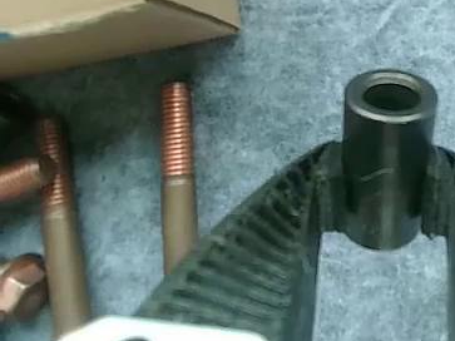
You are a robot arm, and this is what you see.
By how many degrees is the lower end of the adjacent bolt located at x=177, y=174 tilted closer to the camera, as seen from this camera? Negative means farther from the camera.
1
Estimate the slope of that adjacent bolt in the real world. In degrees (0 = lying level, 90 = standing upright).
5 degrees
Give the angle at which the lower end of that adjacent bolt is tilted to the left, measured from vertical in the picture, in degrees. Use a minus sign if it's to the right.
-2
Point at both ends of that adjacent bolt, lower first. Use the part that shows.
x=181, y=271 and x=174, y=82
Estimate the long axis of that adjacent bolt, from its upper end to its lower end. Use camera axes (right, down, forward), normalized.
(0.08, 1.00, -0.01)
